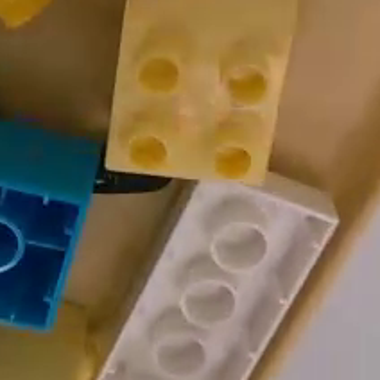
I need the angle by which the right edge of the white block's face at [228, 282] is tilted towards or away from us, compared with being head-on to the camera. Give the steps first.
Normal (right, down, forward): [0.00, 0.56, -0.83]
Result: away by 4 degrees
